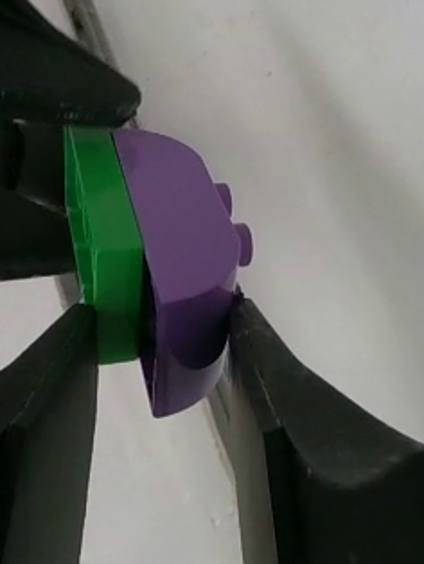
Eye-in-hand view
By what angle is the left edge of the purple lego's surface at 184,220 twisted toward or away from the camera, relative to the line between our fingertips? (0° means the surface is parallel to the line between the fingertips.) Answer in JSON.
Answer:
{"direction": "toward", "degrees": 3}
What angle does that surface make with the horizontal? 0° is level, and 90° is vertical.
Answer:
65 degrees
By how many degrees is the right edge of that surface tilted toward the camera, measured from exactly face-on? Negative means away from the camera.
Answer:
-4
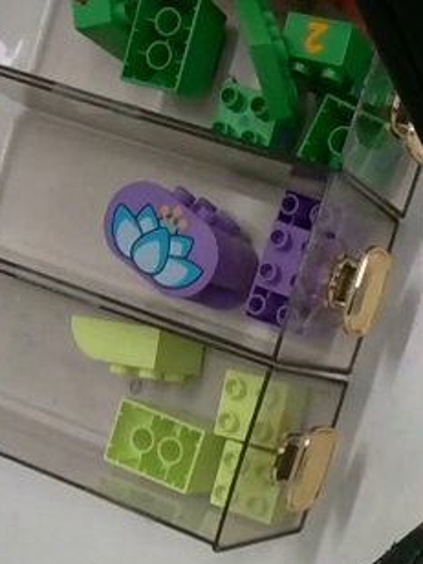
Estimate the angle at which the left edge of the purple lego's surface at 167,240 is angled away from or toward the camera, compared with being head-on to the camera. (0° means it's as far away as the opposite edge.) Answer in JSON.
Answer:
{"direction": "away", "degrees": 37}
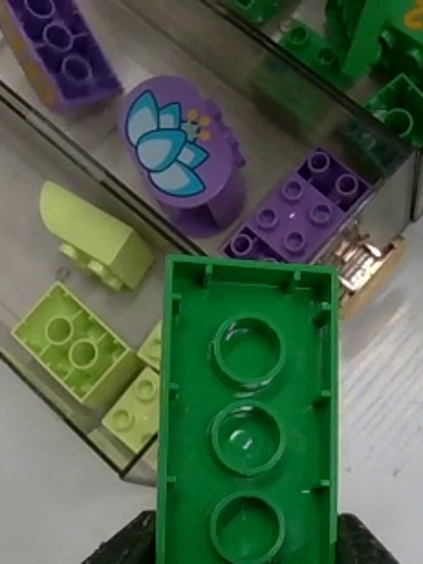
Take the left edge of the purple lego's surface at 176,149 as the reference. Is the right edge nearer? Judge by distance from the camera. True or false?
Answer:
true
